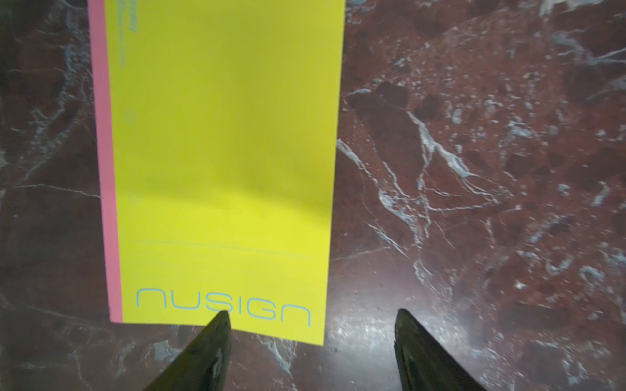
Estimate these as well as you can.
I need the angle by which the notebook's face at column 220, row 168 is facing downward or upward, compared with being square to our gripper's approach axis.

20° up.

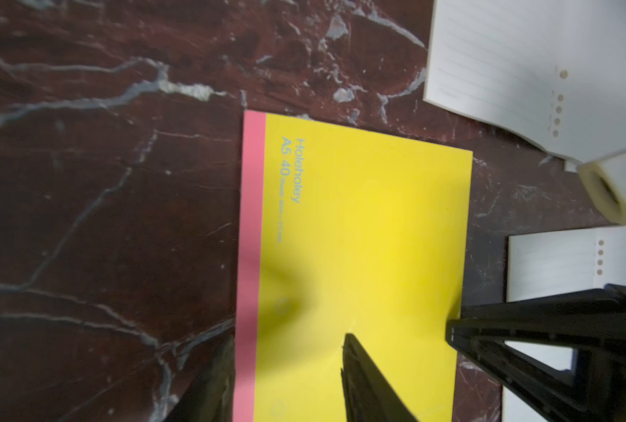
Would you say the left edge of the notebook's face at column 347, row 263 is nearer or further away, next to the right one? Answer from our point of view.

Nearer.

